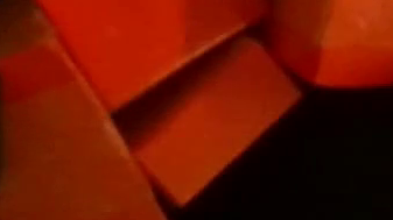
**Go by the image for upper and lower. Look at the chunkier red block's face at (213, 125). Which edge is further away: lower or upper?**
The lower edge

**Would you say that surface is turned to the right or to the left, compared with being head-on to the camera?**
To the right

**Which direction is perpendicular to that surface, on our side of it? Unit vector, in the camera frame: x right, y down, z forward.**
(0.35, 0.17, -0.92)

